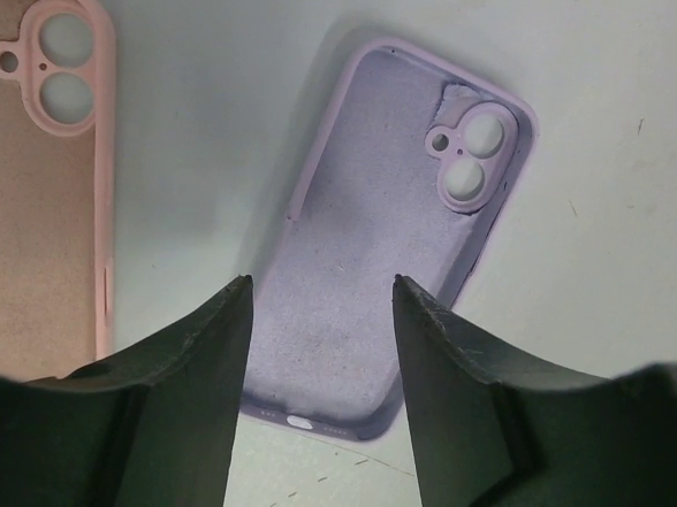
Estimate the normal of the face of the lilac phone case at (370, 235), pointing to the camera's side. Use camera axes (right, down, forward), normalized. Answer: x=0.16, y=0.32, z=-0.93
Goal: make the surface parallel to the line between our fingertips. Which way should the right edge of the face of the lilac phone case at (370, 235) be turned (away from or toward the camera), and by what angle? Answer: Turn it toward the camera by 8°.
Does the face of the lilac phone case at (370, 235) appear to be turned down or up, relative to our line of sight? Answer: Down.
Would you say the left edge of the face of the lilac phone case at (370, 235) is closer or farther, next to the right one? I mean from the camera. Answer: Closer.
